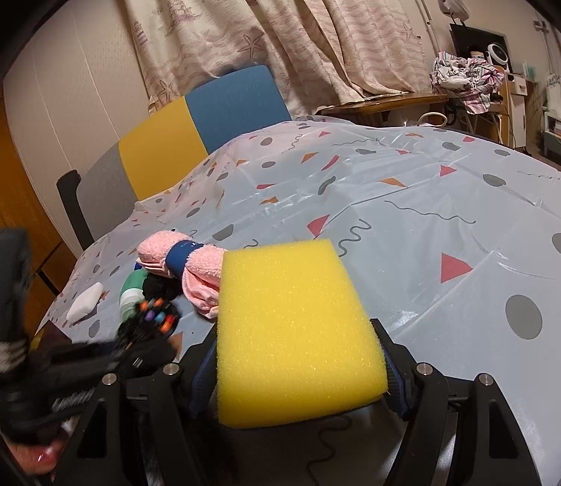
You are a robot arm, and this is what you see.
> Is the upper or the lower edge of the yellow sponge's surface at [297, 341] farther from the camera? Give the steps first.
Normal (right, down, forward): x=-0.06, y=-0.81, z=-0.58
Result: upper
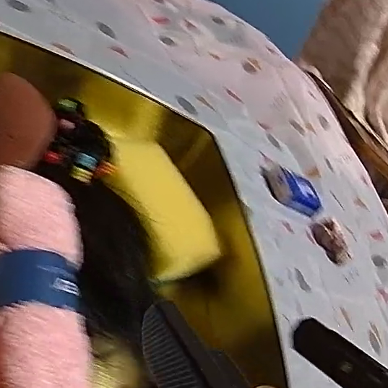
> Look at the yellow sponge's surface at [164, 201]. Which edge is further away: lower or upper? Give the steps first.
Normal (right, down, forward): x=0.66, y=-0.61, z=-0.44
Result: upper
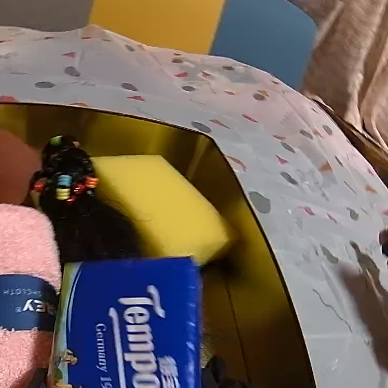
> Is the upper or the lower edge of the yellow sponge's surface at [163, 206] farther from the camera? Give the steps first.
Normal (right, down, forward): x=0.43, y=-0.75, z=-0.50
Result: upper
